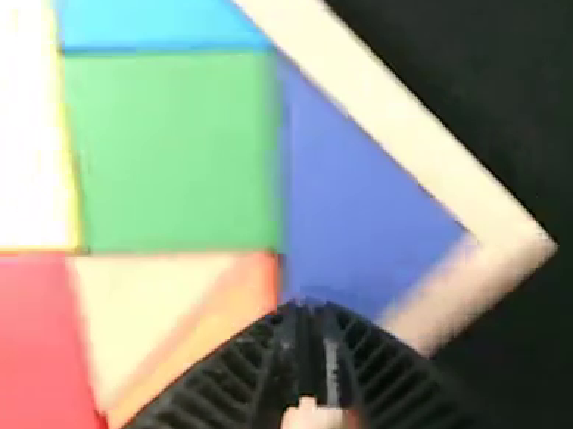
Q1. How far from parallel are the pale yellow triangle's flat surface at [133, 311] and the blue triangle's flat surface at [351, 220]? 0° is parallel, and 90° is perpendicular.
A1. 2°

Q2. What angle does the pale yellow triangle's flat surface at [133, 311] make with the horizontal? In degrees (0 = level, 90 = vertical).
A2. 1°

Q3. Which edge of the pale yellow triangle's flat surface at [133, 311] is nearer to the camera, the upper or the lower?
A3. the upper edge

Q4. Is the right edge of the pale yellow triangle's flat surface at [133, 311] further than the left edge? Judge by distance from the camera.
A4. no

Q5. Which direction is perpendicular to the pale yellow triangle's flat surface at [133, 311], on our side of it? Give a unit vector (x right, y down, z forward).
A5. (-0.09, 0.31, -0.95)

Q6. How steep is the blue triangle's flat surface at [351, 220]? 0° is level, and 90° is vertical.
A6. 2°

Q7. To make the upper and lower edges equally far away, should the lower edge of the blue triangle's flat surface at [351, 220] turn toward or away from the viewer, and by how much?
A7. turn it toward the viewer by 20°

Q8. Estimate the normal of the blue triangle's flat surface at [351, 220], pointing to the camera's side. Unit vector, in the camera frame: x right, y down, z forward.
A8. (-0.11, 0.33, -0.94)

